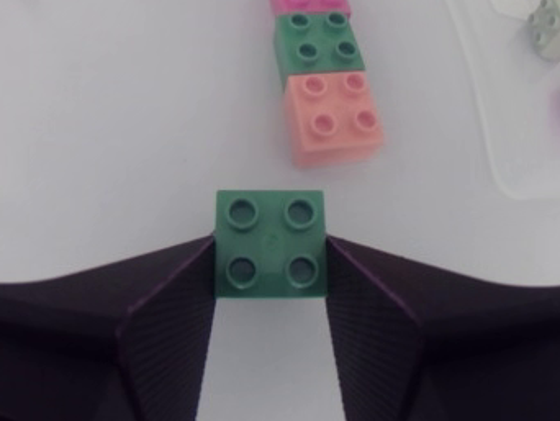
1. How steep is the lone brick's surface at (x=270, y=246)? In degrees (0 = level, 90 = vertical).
4°
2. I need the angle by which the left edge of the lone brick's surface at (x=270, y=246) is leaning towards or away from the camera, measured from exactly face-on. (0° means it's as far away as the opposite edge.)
towards the camera by 1°
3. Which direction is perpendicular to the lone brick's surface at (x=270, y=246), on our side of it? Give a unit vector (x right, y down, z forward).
x=0.04, y=-0.22, z=-0.97
